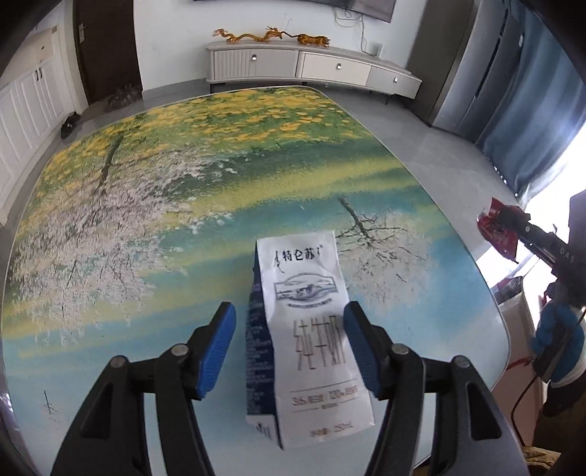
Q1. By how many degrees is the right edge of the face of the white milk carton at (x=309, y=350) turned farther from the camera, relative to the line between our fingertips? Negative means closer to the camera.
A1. -1

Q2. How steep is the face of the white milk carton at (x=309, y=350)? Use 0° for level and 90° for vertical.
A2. 6 deg

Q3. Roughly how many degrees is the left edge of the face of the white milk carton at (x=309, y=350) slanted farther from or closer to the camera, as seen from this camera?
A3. 5 deg closer

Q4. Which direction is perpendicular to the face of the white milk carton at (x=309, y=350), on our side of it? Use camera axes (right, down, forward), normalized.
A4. x=0.01, y=-0.57, z=-0.82

